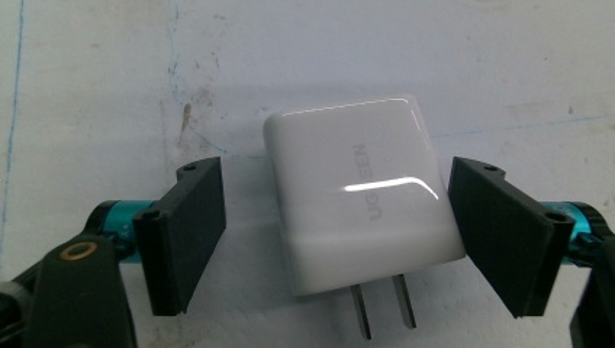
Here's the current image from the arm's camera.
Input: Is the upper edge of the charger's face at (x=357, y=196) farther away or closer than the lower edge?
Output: farther away
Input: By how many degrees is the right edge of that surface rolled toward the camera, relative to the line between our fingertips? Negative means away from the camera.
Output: -3
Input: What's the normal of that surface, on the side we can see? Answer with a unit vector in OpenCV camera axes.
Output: [0.06, -0.27, -0.96]
